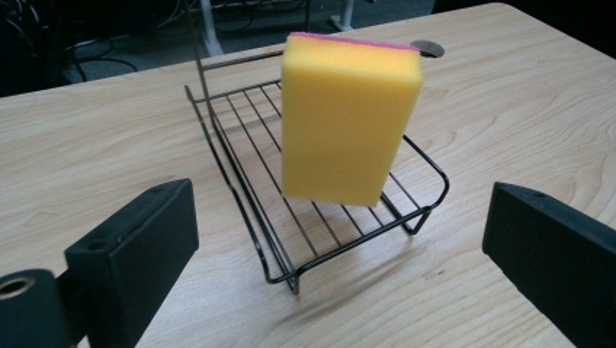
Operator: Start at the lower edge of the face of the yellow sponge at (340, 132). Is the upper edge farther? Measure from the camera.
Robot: No.
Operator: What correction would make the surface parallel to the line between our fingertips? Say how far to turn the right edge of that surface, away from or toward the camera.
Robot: Turn it away from the camera by 5 degrees.
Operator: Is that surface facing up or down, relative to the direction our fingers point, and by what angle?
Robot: Down by 31 degrees.
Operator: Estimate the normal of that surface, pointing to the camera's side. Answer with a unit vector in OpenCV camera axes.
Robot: x=-0.09, y=0.74, z=-0.66
